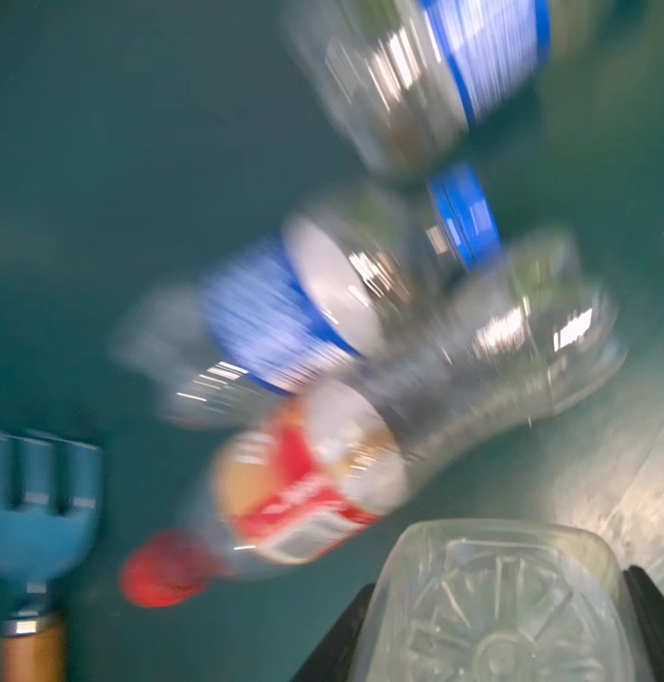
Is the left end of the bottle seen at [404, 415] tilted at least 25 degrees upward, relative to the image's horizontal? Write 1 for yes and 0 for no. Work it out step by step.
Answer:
Ends: left [134, 607]; right [597, 278]
Result: 0
